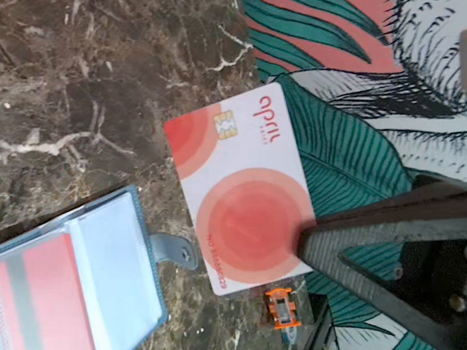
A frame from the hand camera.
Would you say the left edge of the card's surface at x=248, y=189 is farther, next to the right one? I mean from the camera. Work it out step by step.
Normal (right, down, forward): x=0.18, y=0.19, z=-0.97
Result: no
